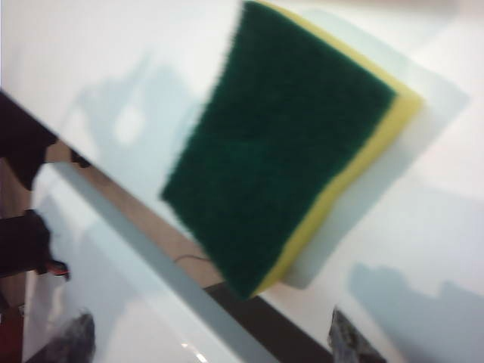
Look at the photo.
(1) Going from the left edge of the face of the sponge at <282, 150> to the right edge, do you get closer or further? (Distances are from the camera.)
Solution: closer
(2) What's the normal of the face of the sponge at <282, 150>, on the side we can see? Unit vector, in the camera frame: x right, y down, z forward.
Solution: (-0.68, 0.09, -0.73)
